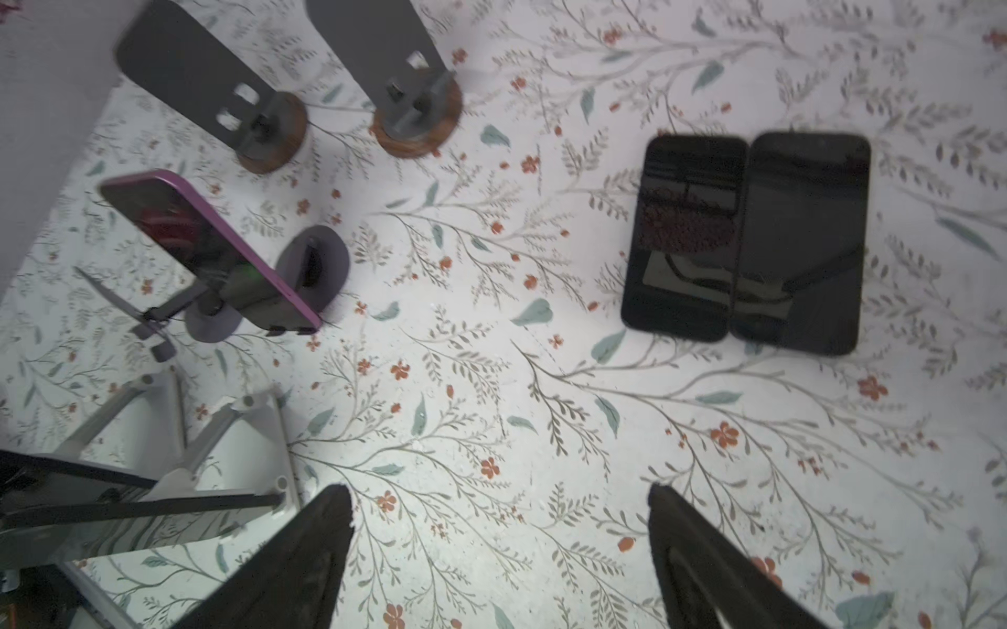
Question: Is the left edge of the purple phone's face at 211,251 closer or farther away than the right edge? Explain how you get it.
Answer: Normal (right, down, forward): x=-0.16, y=0.79, z=-0.58
Result: farther away

